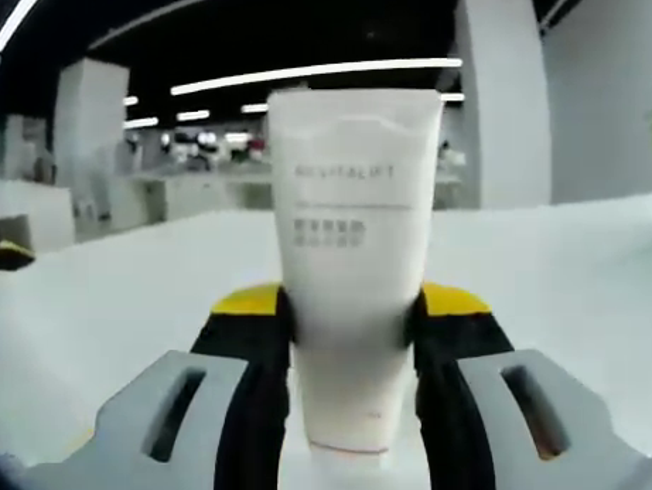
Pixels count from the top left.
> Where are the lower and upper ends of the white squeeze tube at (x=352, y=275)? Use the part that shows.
(x=349, y=457) and (x=355, y=87)
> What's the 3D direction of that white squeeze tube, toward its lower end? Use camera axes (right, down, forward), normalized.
[0.00, 0.94, 0.33]
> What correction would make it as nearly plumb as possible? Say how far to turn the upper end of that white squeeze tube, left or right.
turn it 3 deg left
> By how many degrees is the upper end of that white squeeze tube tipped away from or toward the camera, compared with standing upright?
3 deg toward the camera
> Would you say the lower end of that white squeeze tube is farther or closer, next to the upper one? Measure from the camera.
farther
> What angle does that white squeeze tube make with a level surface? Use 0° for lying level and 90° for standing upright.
86 deg
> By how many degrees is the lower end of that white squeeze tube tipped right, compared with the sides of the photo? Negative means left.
-1
